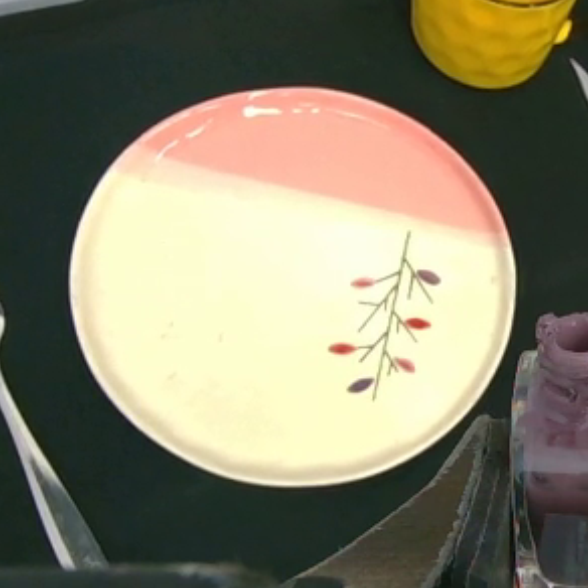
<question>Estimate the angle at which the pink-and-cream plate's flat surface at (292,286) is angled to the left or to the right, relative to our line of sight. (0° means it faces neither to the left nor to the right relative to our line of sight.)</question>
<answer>2 degrees left.</answer>
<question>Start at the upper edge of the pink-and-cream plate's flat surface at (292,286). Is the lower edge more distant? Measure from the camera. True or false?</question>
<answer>False.</answer>
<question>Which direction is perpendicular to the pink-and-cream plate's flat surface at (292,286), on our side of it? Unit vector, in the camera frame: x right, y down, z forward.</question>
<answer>(-0.04, -0.31, -0.95)</answer>
